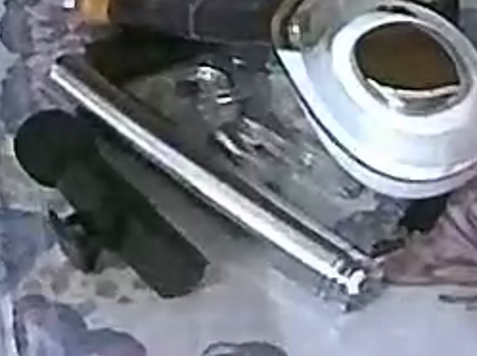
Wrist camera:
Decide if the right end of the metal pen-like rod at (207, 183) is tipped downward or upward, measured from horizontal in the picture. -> Down
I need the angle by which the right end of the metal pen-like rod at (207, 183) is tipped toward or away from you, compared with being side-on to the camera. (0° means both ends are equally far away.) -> Toward by 21 degrees
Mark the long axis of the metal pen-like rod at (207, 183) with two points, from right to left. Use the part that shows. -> (373, 291) and (48, 66)
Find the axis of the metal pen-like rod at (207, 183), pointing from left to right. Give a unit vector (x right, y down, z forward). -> x=0.76, y=0.56, z=-0.33
